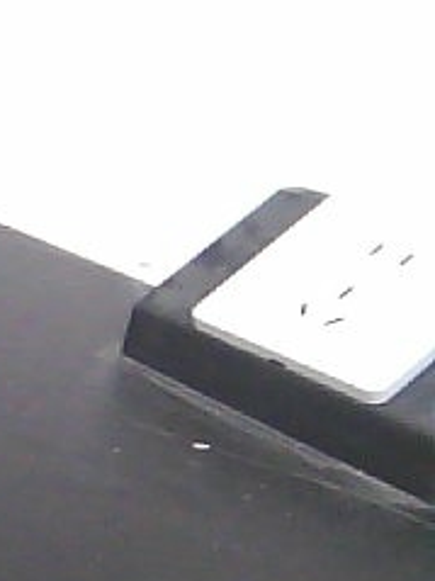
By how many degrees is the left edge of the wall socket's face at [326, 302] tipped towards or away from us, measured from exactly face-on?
Away by 5°
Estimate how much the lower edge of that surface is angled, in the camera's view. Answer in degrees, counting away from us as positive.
-49
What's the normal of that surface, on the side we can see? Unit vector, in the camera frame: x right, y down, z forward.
(-0.11, -0.76, -0.64)
